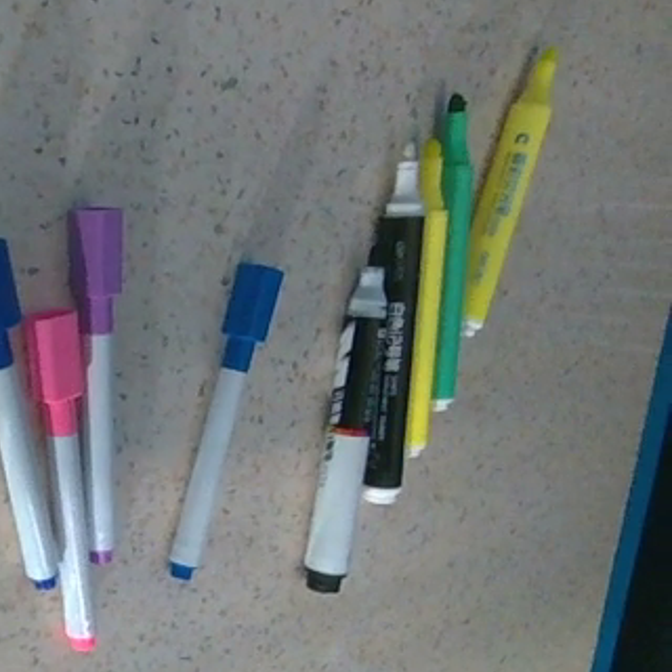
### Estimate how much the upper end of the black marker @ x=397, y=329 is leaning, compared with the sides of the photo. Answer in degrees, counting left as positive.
-4

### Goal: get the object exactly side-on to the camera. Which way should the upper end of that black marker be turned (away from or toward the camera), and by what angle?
Turn it 7° away from the camera

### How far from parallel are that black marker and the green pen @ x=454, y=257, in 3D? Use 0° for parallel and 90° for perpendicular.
3°

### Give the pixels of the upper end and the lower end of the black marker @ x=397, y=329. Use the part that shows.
x=409, y=146 and x=384, y=504

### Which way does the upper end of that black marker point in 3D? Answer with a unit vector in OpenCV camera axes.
(0.03, -0.99, -0.13)

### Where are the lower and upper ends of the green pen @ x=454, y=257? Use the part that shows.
x=447, y=410 and x=462, y=94

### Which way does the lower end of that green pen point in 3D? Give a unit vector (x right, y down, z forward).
(0.00, 0.99, 0.16)

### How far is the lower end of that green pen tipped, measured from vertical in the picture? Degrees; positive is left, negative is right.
3

